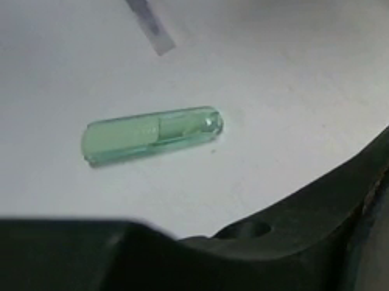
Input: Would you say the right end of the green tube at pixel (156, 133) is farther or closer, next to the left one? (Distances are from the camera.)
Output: Closer.
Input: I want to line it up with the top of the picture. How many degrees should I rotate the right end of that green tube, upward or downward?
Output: Turn it downward by 11°.
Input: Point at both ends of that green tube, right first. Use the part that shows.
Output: (222, 120) and (82, 148)
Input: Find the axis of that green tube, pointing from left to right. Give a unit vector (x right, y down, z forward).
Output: x=0.93, y=-0.17, z=-0.33
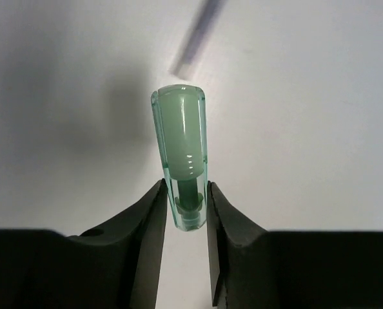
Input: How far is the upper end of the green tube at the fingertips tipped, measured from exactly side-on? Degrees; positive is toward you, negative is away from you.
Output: 28
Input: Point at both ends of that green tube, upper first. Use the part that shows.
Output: (173, 85) and (194, 229)
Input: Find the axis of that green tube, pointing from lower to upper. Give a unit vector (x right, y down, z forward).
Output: x=-0.11, y=-0.90, z=-0.42
